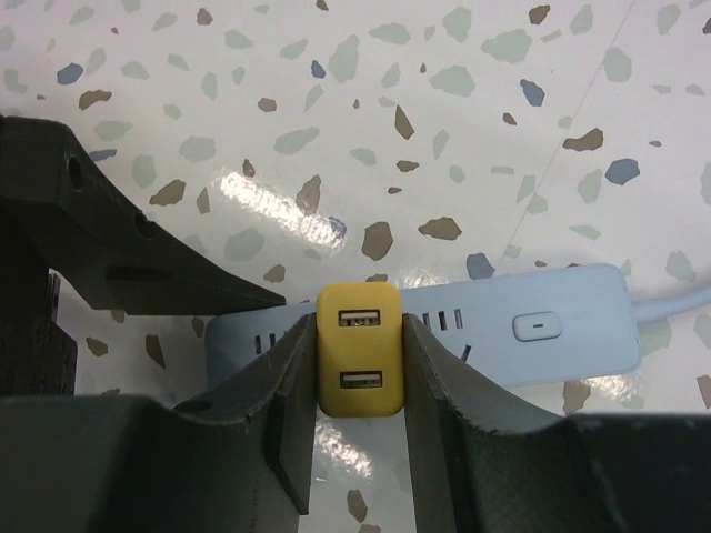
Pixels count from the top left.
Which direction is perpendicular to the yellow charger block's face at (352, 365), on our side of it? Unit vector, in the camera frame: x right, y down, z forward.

x=0.00, y=-0.02, z=-1.00

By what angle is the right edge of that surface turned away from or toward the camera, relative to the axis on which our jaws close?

Away by 1 deg

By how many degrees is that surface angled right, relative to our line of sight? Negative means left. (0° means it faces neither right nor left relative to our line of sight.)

0

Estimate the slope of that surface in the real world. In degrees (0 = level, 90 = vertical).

10 deg

